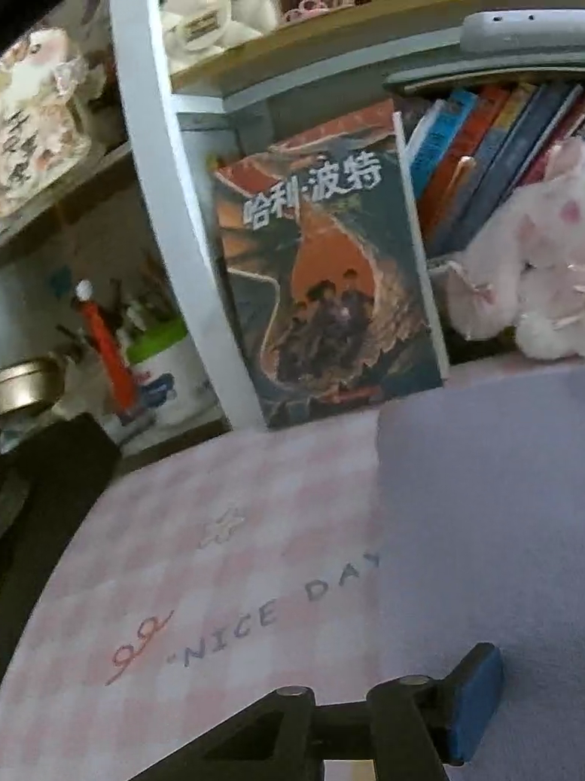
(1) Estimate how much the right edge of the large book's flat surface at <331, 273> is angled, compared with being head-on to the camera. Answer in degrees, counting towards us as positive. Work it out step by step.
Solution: Normal (right, down, forward): (-0.48, 0.24, -0.84)
Result: 26
